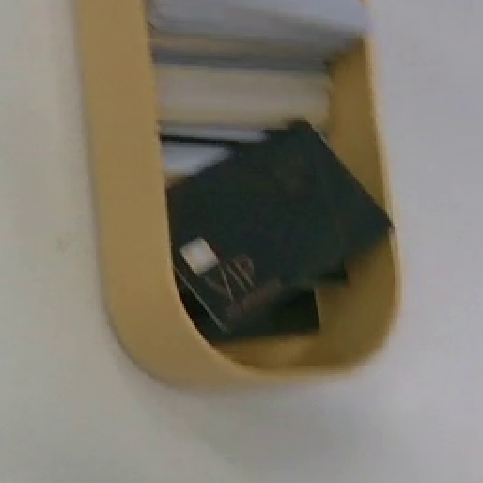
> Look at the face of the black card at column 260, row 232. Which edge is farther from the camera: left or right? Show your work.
Normal (right, down, forward): (0.48, -0.48, -0.74)
Result: right
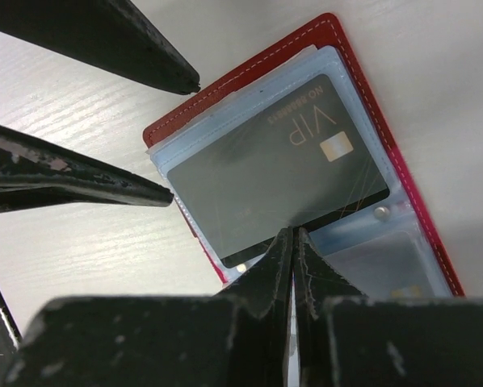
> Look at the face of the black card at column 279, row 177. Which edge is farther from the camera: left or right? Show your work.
Normal (right, down, forward): (-0.41, 0.26, -0.88)
Result: left
